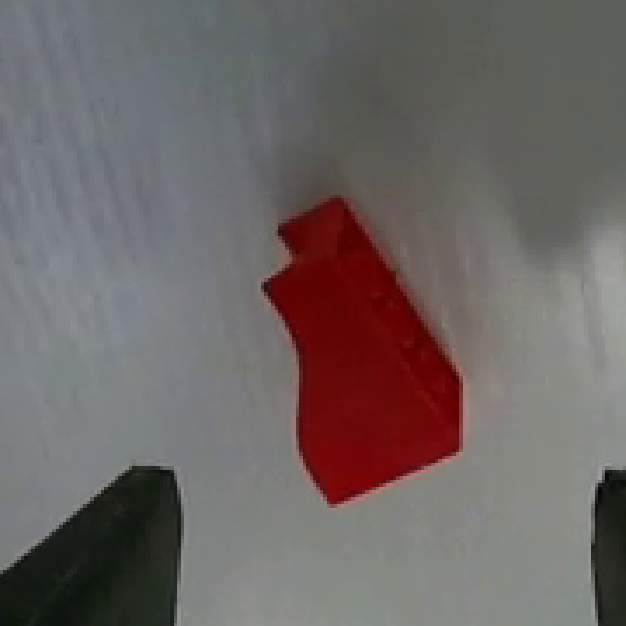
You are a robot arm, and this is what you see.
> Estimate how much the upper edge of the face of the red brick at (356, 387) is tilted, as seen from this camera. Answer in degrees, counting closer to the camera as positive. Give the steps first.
Normal (right, down, forward): x=-0.06, y=0.45, z=-0.89
Result: 30
